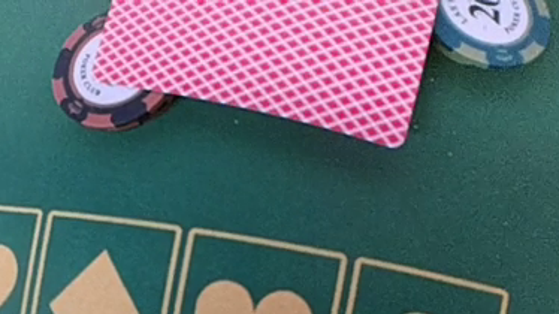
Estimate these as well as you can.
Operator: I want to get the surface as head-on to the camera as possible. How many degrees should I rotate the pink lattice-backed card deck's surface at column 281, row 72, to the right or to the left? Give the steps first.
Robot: Normal (right, down, forward): x=-0.11, y=-0.25, z=-0.96
Result: Turn it 7 degrees right.
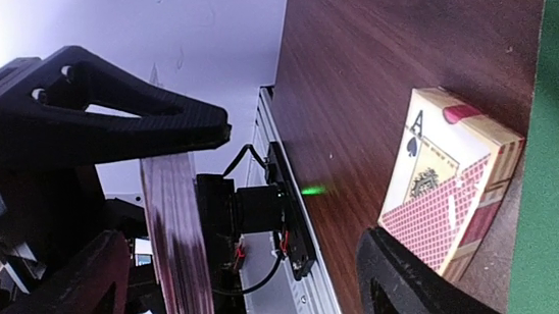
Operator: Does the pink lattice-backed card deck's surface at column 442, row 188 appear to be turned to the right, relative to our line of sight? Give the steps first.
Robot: Normal (right, down, forward): x=-0.95, y=0.08, z=-0.29
Result: No.
